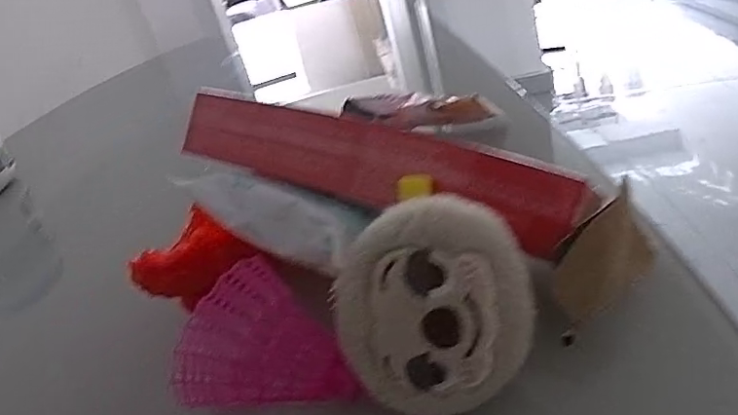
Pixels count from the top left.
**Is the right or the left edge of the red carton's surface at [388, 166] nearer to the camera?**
right

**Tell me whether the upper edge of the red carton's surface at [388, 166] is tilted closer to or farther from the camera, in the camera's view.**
farther

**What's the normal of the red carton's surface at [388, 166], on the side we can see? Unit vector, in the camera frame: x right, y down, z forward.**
[-0.46, -0.14, -0.87]

